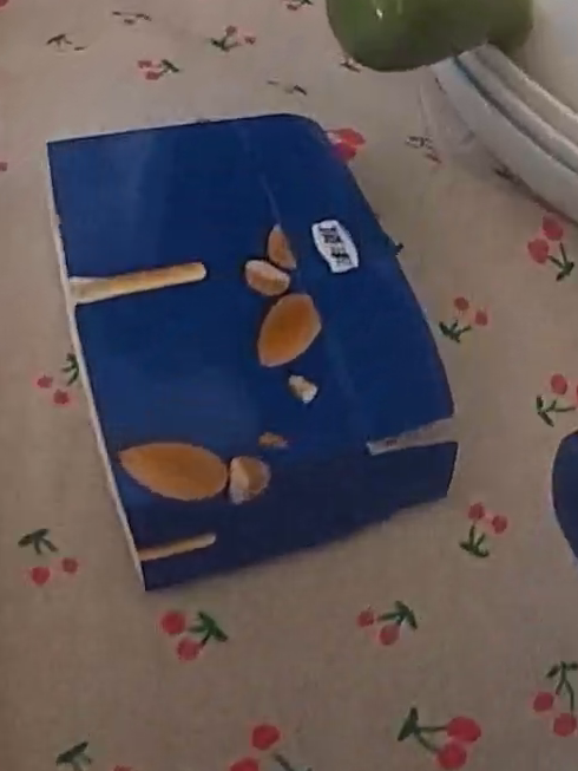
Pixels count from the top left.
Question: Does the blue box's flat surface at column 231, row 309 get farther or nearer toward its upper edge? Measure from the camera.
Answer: Farther.

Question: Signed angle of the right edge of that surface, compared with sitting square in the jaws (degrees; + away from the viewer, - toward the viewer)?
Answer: 7

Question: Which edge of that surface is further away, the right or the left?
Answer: Right.

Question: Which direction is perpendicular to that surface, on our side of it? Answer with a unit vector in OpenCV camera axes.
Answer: x=0.19, y=-0.43, z=-0.88

